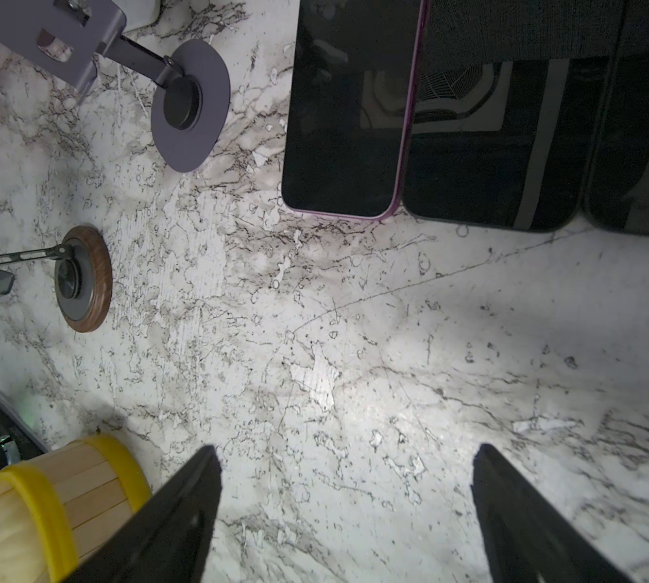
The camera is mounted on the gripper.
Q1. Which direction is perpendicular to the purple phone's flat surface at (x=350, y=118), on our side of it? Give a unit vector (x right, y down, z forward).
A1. (-0.53, 0.06, -0.84)

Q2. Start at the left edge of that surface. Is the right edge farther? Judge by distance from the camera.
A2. No.

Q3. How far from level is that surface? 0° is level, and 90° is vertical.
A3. 1 degree.

